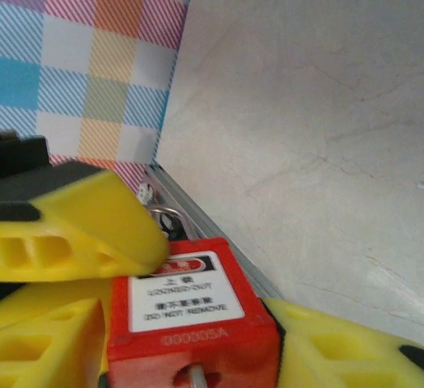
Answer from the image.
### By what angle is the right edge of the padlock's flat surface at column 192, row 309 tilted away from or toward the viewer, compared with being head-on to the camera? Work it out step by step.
Normal (right, down, forward): [0.02, -0.91, -0.40]
Result: 0 degrees.

